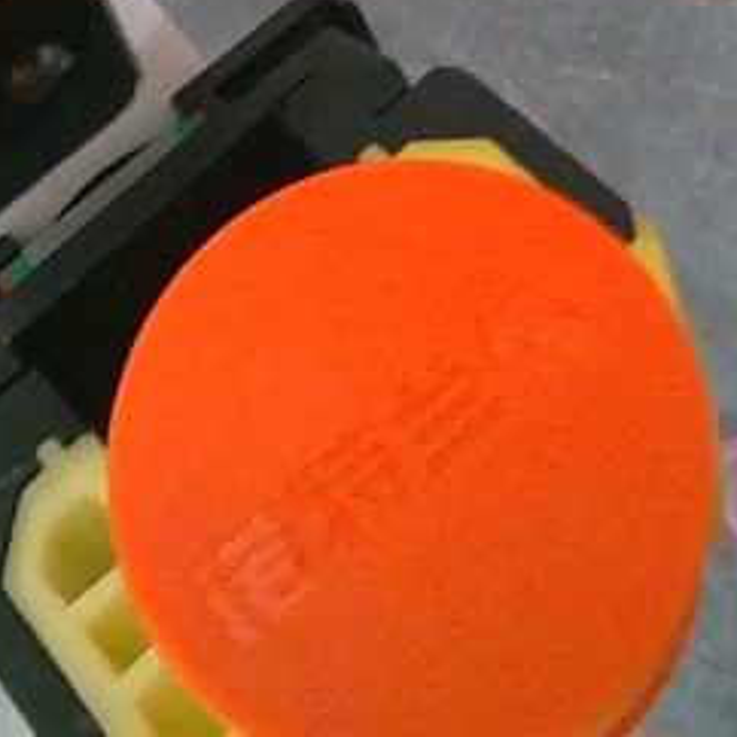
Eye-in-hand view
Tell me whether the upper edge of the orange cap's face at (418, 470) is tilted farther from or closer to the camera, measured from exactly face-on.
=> Farther
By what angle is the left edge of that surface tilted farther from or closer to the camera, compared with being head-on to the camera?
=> 1° farther
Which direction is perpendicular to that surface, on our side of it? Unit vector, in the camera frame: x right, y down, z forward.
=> x=-0.06, y=-0.27, z=-0.96
